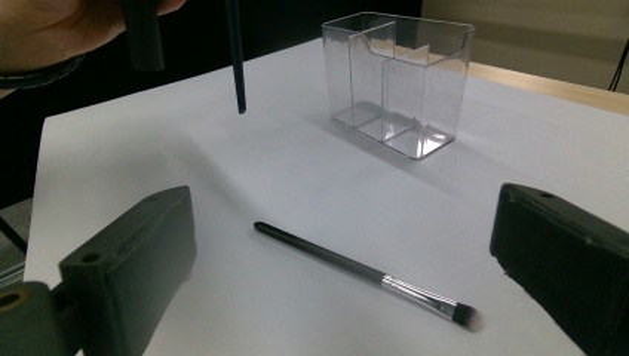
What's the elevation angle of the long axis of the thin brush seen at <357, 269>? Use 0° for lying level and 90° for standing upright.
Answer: 1 degree.
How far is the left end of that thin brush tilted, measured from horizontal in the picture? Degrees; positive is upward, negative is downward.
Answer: 24
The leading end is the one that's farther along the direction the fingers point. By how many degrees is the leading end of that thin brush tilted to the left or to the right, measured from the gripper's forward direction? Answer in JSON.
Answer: {"direction": "left", "degrees": 57}
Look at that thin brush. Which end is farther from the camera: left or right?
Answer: Left.
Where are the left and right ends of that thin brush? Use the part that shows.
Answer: <254, 222> and <478, 323>
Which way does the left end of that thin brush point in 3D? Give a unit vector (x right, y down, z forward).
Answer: x=-0.84, y=-0.27, z=0.48
